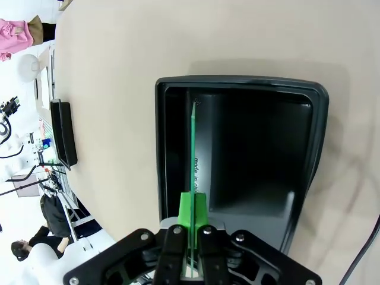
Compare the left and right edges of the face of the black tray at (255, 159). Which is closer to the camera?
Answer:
right
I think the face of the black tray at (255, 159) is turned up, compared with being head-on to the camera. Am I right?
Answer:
nope
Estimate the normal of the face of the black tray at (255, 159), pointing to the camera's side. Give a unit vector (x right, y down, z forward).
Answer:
[-0.67, 0.21, -0.71]
